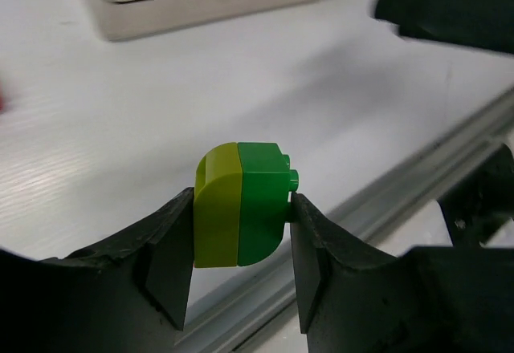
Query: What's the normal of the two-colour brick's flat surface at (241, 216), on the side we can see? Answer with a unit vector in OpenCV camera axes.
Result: (0.18, 0.43, -0.88)
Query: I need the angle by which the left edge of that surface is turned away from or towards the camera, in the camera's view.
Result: 9° towards the camera.
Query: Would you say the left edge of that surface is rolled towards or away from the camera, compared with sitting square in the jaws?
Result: Towards the camera.
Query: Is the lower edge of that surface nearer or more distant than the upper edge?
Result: More distant.
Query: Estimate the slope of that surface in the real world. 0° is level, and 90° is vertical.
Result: 31°.
